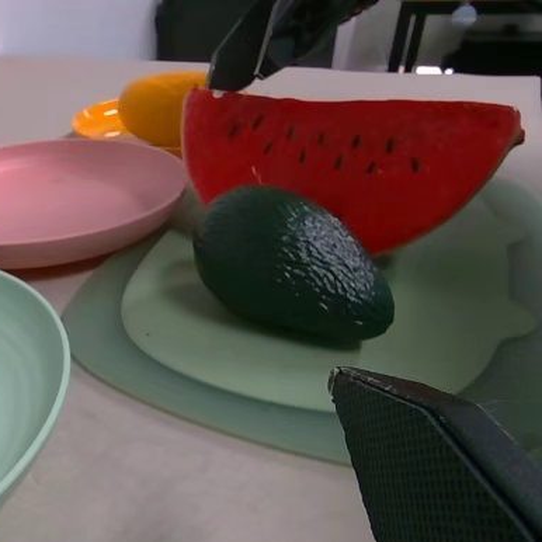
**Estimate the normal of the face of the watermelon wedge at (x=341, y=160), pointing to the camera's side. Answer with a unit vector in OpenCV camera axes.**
[-0.24, 0.03, -0.97]

